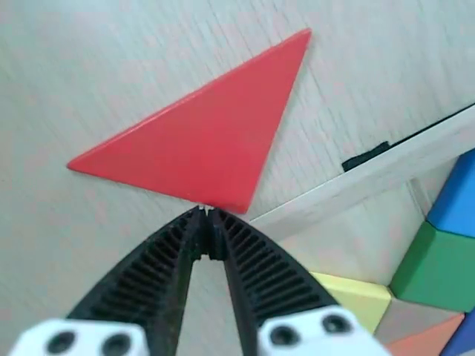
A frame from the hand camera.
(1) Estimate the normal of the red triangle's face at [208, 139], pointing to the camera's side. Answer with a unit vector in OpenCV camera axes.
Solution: x=0.02, y=0.37, z=-0.93
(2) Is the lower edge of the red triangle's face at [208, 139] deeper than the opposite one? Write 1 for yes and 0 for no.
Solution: 1
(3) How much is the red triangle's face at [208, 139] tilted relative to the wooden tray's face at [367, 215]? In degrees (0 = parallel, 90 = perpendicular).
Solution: 3 deg
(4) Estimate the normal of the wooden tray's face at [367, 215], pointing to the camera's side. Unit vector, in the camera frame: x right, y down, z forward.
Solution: x=0.04, y=0.41, z=-0.91
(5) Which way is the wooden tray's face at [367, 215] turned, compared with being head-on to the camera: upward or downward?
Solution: Downward
